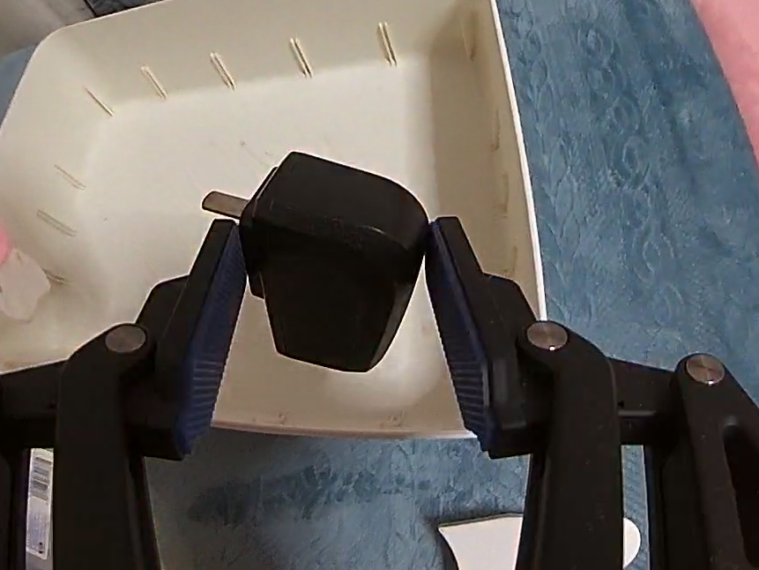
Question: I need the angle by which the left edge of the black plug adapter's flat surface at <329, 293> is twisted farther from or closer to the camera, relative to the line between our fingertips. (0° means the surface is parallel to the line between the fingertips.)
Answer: 10 degrees farther from the camera.

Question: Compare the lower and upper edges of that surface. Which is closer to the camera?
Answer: The upper edge.

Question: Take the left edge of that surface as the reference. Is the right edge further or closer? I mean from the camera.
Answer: Closer.

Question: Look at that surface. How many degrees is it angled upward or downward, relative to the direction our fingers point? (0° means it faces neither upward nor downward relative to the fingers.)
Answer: 18 degrees downward.

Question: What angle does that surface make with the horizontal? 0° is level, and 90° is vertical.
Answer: 69 degrees.

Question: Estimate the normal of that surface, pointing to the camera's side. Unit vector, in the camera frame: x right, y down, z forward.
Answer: x=-0.12, y=0.79, z=-0.60

